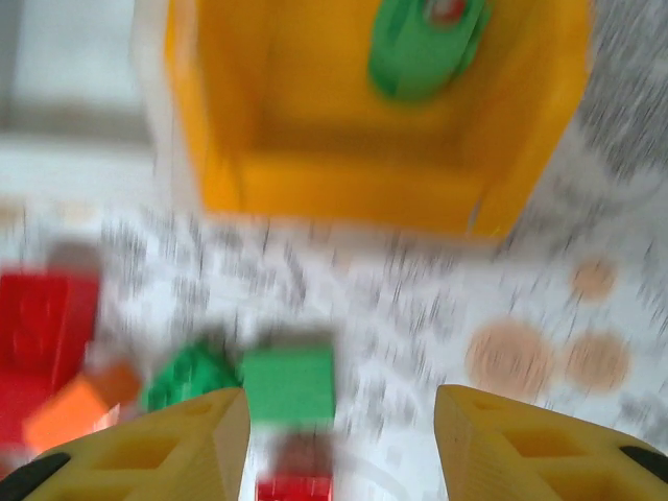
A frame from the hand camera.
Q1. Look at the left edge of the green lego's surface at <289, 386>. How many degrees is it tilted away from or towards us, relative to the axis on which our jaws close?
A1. 1 degree towards us

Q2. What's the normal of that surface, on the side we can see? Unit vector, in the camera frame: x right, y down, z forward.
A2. [0.01, -0.08, -1.00]

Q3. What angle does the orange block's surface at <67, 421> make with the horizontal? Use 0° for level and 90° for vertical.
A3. 3 degrees

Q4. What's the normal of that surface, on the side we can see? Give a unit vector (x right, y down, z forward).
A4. [0.01, 0.00, -1.00]

